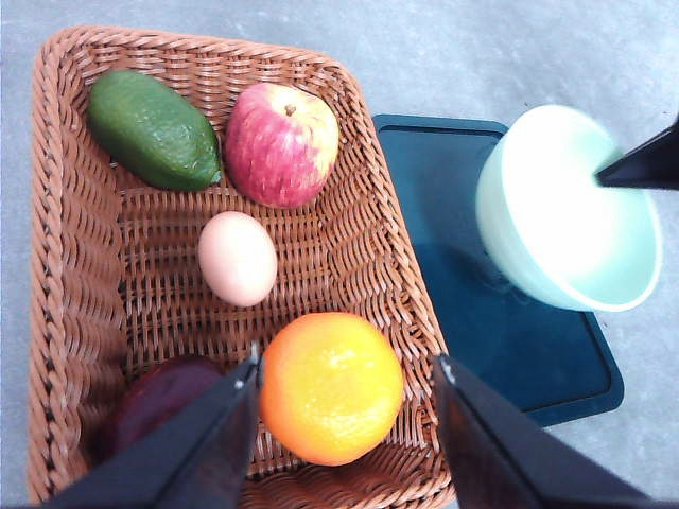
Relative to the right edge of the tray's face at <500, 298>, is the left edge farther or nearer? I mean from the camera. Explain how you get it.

Normal (right, down, forward): [0.31, -0.43, -0.85]
Result: nearer

